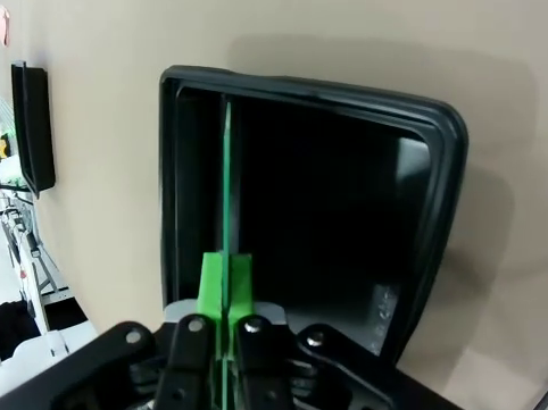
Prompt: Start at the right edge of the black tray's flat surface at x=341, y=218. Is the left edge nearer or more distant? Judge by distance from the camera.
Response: More distant

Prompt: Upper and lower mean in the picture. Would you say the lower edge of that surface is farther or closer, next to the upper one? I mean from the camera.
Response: Farther

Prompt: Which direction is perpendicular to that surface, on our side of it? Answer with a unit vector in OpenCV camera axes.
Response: (-0.71, 0.21, -0.68)

